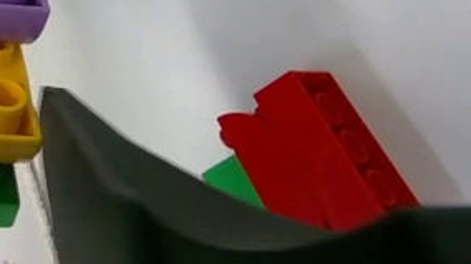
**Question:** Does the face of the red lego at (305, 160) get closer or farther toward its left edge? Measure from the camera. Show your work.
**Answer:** Normal (right, down, forward): (-0.51, 0.04, -0.86)
Result: farther

